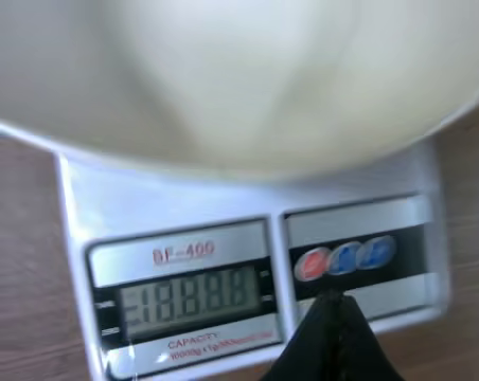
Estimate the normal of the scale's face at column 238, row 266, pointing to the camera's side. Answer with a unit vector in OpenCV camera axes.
(-0.02, 0.02, -1.00)
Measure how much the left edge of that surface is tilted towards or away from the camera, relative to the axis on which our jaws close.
15° towards the camera
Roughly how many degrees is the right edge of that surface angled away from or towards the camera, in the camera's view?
1° towards the camera
